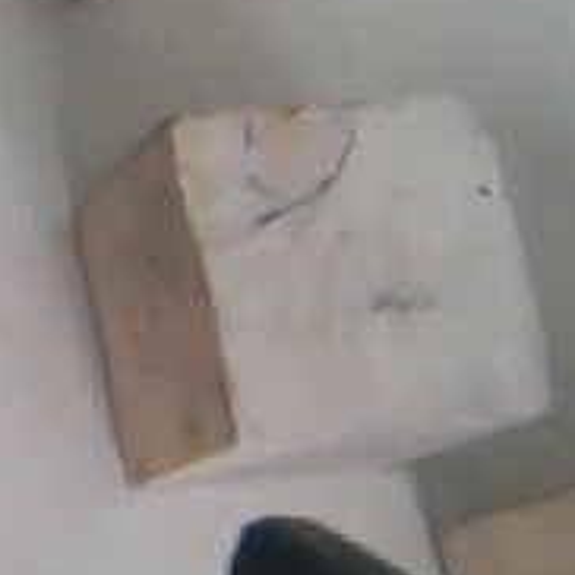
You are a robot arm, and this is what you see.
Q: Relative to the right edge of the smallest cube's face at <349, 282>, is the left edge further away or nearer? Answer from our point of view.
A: Nearer.
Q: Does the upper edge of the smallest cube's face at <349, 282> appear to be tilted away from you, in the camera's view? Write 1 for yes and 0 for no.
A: 1
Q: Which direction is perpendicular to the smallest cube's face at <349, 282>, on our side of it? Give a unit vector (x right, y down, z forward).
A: [0.38, -0.25, -0.89]
